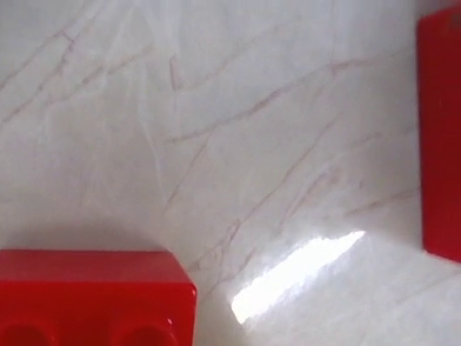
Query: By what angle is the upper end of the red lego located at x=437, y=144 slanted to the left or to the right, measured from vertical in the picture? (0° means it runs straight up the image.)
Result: To the left by 4 degrees.
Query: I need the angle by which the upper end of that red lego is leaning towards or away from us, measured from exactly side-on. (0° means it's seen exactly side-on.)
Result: Towards us by 5 degrees.
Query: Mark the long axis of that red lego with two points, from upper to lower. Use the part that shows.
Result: x=429, y=14 and x=446, y=262
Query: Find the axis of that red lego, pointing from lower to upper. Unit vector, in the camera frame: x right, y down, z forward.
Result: [-0.20, -0.98, -0.07]
